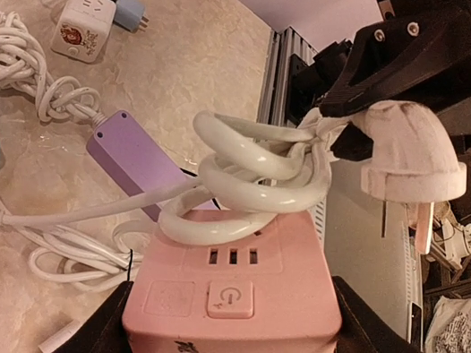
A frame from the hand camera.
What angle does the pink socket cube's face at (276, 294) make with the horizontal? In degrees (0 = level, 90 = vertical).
49 degrees
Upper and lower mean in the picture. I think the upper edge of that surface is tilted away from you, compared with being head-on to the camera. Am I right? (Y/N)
Y
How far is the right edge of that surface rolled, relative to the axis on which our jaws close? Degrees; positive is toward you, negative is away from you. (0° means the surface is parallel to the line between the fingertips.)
0
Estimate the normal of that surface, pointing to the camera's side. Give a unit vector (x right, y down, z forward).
x=0.00, y=-0.84, z=-0.55
